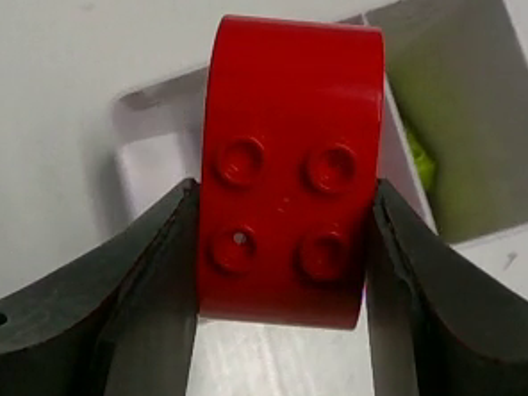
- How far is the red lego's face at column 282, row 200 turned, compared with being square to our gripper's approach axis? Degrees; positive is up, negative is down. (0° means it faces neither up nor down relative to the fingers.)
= 43
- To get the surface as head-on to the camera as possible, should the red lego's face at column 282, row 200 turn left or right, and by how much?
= turn it 2 degrees right
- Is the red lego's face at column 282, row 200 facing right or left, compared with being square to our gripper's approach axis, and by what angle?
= 1 degree right
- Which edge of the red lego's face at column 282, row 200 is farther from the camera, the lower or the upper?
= lower
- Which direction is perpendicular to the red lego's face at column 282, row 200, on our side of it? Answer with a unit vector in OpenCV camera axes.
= (-0.06, 0.25, -0.97)
